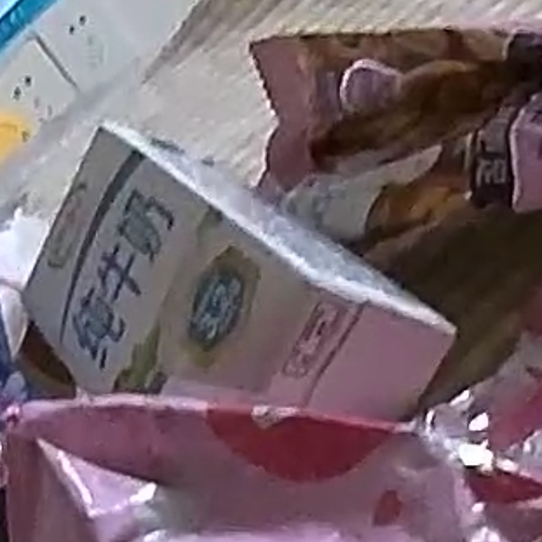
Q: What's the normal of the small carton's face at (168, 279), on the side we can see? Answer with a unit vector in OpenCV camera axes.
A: [-0.76, -0.29, -0.58]
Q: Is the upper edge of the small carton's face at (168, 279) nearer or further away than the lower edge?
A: Further away
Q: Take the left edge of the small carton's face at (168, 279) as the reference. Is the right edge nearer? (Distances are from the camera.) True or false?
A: True
